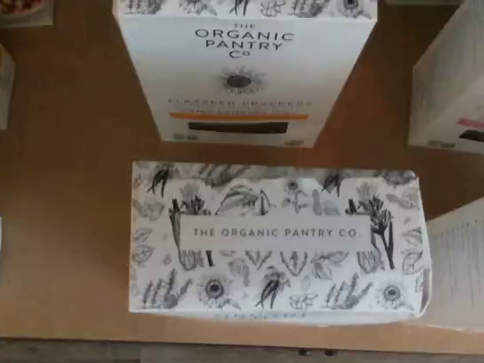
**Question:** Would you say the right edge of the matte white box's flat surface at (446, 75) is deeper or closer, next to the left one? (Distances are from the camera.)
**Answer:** closer

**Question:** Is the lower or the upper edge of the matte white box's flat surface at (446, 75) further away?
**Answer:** the upper edge

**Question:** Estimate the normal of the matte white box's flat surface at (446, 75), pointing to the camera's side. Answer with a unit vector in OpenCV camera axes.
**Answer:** (-1.00, -0.09, 0.00)

